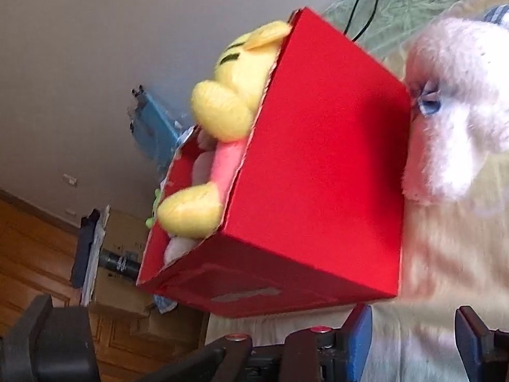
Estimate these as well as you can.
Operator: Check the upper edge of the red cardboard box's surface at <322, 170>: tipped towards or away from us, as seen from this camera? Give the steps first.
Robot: Normal (right, down, forward): [0.46, -0.29, -0.84]
Result: away from us
